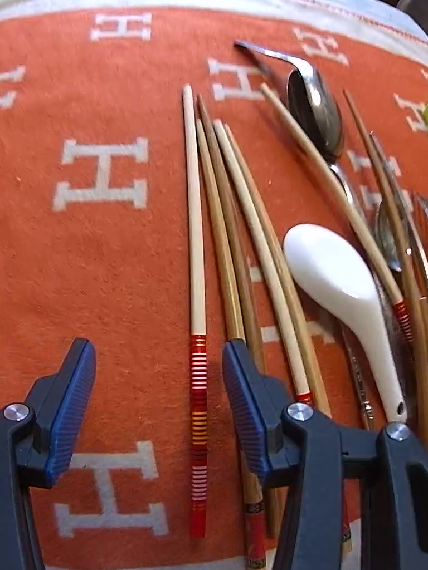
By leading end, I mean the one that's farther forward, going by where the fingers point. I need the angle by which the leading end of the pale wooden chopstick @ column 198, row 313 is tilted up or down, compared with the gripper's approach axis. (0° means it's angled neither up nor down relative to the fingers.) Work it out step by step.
Ends: upper column 187, row 84; lower column 197, row 538
Axis, lower to upper (right, down, forward): (-0.04, -0.96, 0.29)
Fingers: (-0.16, -0.35, 0.92)
Result: 52° up.
